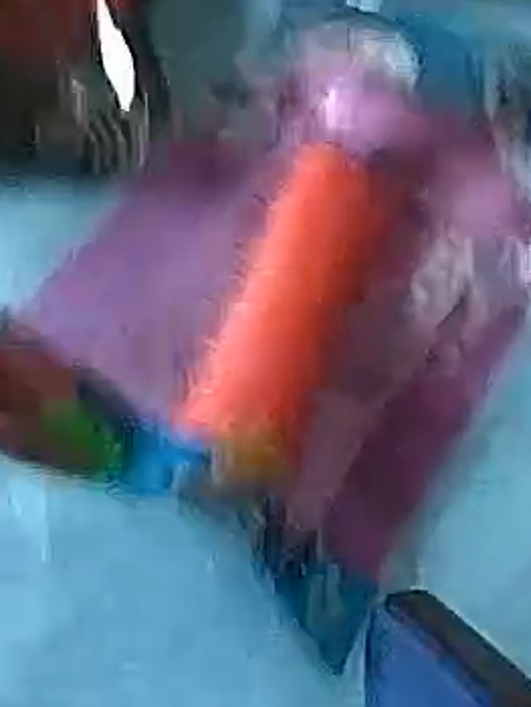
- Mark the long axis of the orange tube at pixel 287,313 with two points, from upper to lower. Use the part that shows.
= 354,152 and 218,474
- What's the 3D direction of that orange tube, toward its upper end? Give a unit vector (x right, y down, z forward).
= (0.34, -0.78, 0.53)
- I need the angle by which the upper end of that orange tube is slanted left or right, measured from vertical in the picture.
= 23 degrees right
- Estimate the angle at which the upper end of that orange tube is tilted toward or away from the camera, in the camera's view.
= 34 degrees away from the camera
